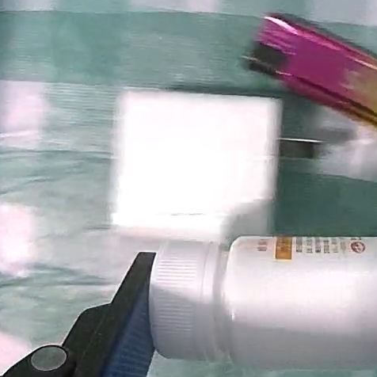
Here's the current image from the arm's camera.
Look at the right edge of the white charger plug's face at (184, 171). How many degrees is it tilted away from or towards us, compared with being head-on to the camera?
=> Towards by 13°.
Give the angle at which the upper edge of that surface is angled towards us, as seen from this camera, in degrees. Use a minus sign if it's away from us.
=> 1
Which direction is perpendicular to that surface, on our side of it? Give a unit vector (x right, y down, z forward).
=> [-0.21, 0.05, -0.98]
